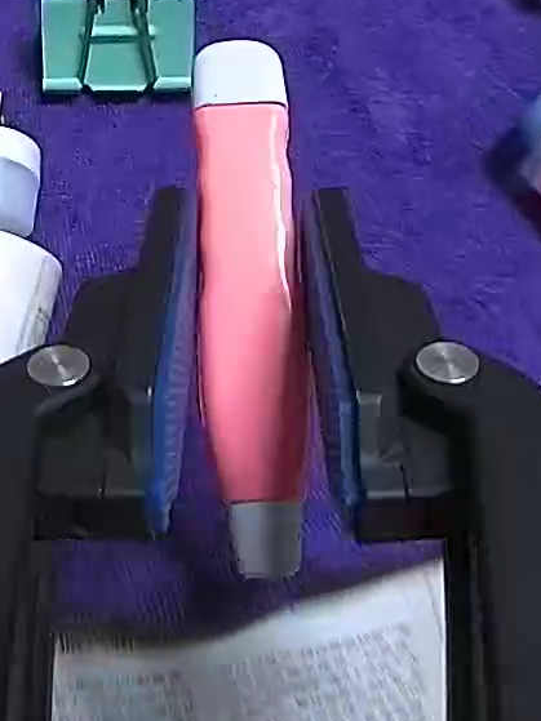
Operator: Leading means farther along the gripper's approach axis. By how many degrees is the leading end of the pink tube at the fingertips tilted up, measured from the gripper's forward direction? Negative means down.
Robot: 42
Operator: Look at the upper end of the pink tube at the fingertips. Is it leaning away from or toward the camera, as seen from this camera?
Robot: away
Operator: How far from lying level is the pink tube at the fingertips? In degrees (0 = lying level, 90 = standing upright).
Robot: 7°
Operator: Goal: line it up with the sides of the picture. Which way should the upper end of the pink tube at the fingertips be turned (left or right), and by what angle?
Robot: turn it 4° right
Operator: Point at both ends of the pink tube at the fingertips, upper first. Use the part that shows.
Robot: (235, 41) and (270, 578)
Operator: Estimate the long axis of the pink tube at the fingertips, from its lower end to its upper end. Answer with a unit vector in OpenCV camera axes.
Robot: x=-0.07, y=-0.99, z=0.14
